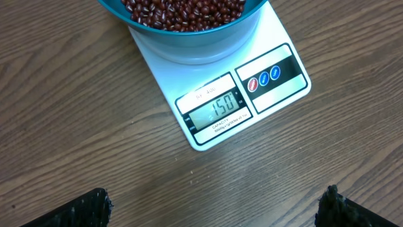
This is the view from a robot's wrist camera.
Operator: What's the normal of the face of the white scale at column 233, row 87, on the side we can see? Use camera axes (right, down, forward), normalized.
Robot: [0.02, -0.04, -1.00]
